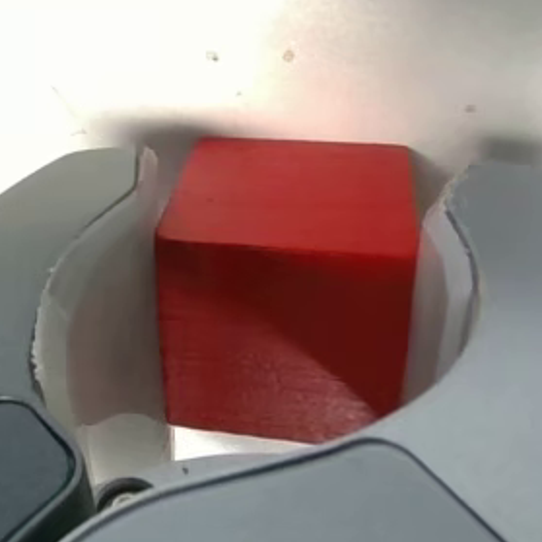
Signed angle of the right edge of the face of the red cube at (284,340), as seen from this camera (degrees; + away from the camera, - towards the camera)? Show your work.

Normal (right, down, forward): [-0.08, 0.49, -0.87]
Result: -5

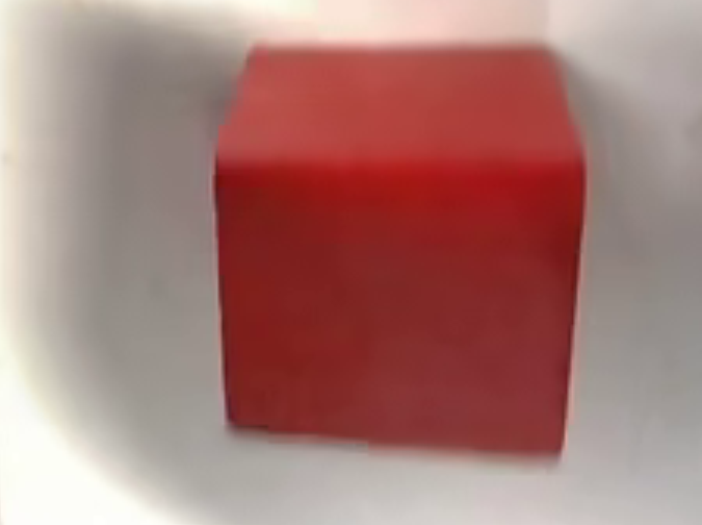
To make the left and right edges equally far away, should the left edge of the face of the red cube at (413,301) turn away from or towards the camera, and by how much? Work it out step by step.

Normal (right, down, forward): [-0.04, 0.44, -0.90]
Result: 0 degrees

